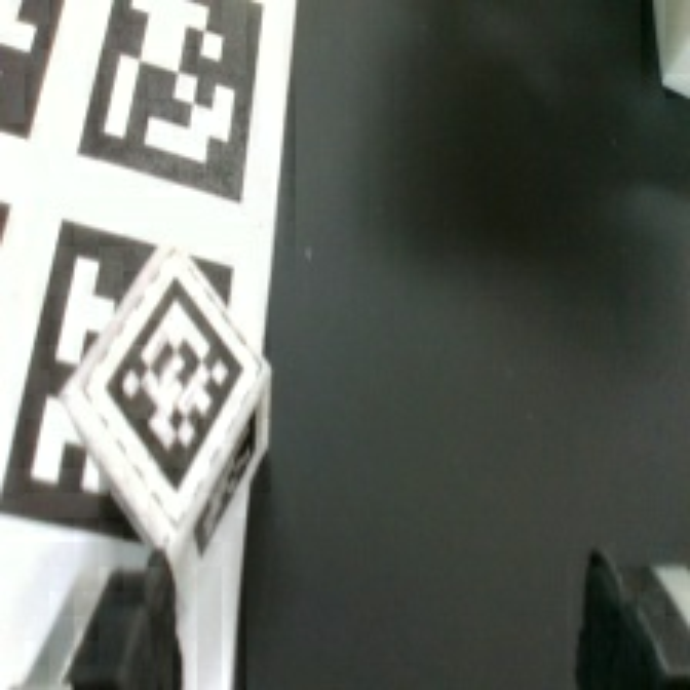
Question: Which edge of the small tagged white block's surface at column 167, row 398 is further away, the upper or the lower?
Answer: upper

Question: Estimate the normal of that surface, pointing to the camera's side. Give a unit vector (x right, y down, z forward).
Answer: [0.17, -0.43, -0.88]

